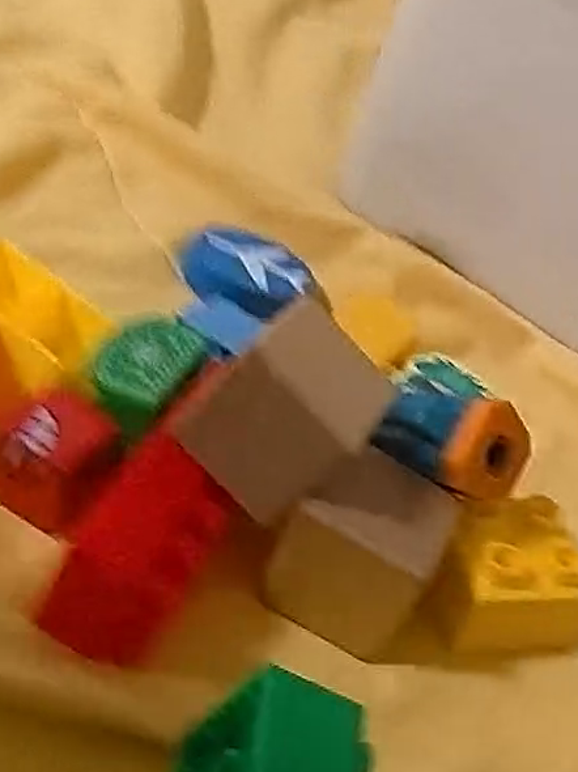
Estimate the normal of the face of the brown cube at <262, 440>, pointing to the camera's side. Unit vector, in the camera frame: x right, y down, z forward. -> (-0.33, 0.33, -0.88)
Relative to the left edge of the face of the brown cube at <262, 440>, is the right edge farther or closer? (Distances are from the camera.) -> closer
